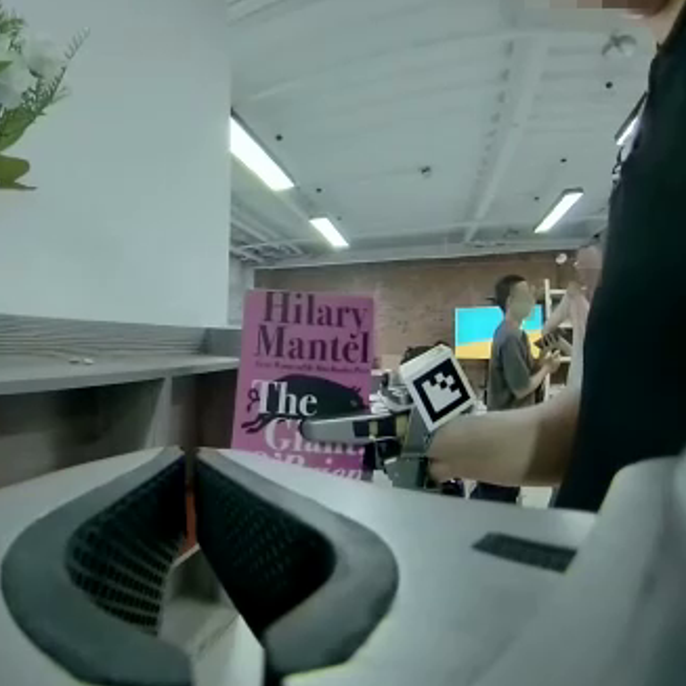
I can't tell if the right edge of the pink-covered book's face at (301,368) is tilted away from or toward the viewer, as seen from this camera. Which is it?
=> Away from the viewer.
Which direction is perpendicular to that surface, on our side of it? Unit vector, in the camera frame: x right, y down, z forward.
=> (0.34, -0.05, -0.94)
